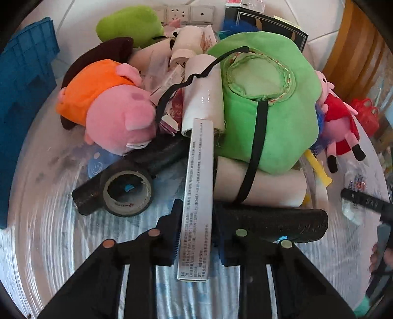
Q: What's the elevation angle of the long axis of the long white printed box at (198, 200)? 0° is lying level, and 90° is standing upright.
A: 1°
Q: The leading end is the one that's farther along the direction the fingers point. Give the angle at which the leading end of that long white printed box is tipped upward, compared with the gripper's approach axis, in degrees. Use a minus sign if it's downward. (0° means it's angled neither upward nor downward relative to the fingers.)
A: 47
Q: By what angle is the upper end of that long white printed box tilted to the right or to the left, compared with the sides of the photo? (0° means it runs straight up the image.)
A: 4° right
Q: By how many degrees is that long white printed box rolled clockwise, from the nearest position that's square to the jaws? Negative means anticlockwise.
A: 5
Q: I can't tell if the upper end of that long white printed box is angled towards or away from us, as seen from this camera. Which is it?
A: Away
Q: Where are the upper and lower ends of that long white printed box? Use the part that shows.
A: (203, 119) and (192, 281)
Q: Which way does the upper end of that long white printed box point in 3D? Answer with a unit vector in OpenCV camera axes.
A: x=0.07, y=-0.86, z=0.51
